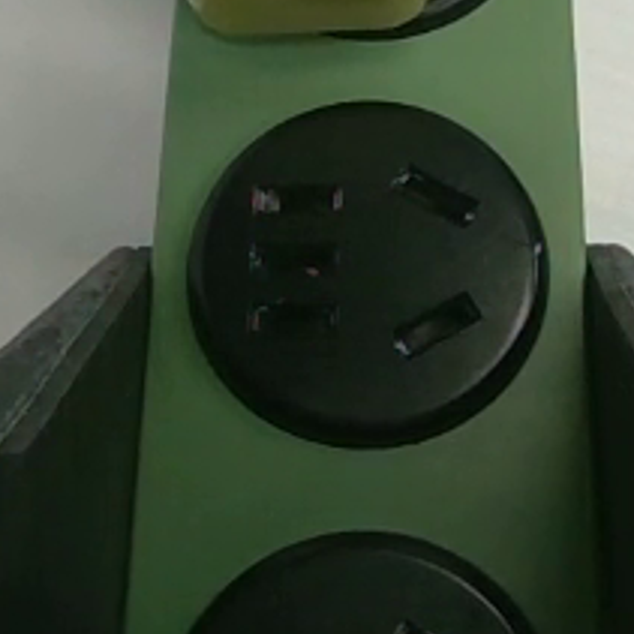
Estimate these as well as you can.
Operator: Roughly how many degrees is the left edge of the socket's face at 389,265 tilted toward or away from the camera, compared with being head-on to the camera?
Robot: Away from the camera by 1 degree
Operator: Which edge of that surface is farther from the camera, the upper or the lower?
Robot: The upper edge
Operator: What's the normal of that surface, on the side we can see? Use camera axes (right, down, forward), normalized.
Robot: x=-0.06, y=-0.30, z=-0.95
